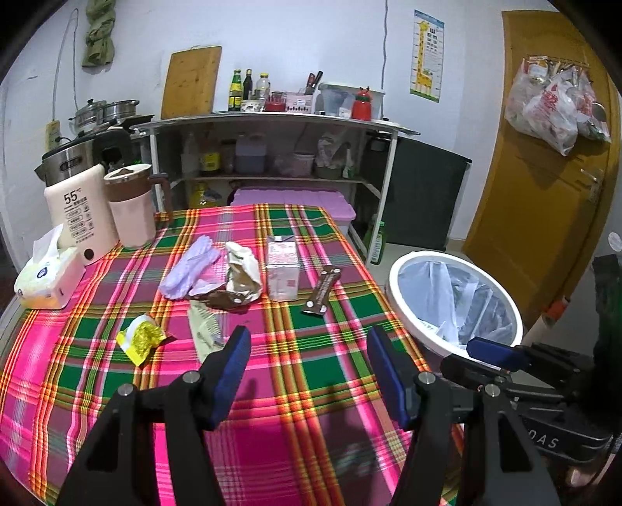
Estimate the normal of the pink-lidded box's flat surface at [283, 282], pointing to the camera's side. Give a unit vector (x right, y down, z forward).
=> [0.14, 0.51, -0.85]
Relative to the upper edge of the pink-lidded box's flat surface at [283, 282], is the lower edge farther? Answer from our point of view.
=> yes
